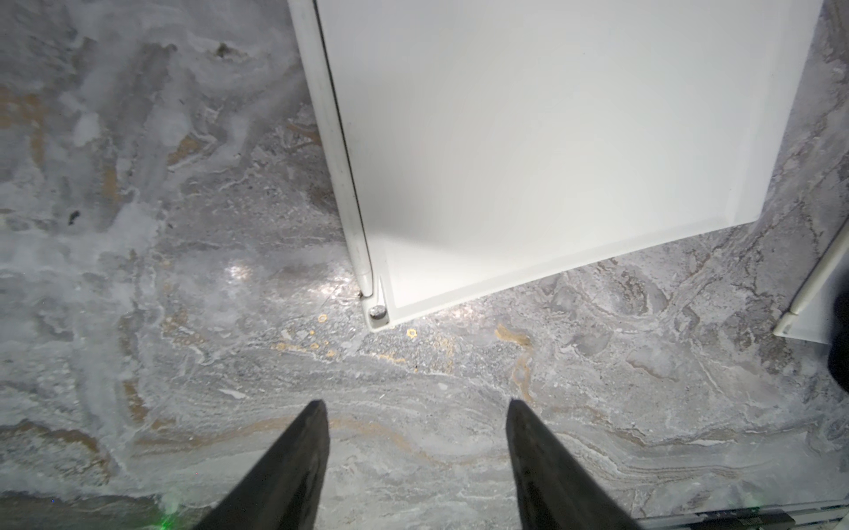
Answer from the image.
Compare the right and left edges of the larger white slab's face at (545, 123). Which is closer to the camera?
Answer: left
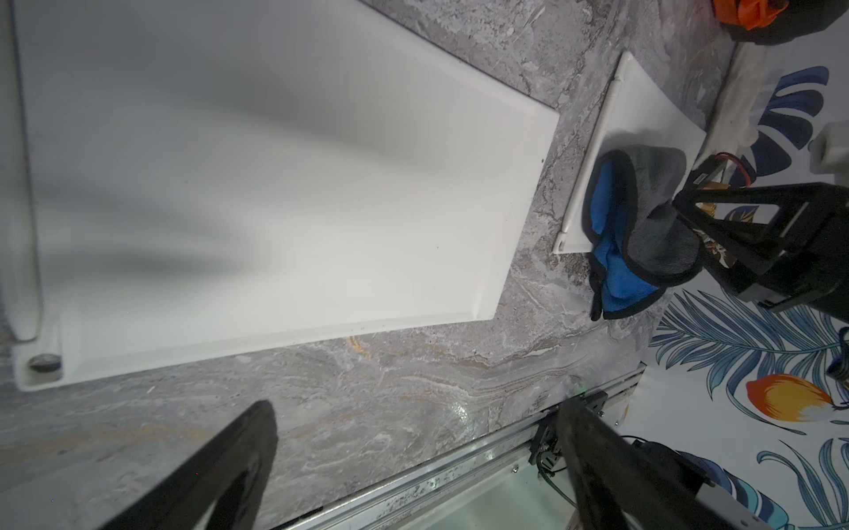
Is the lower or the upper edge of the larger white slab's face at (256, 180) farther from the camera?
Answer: lower
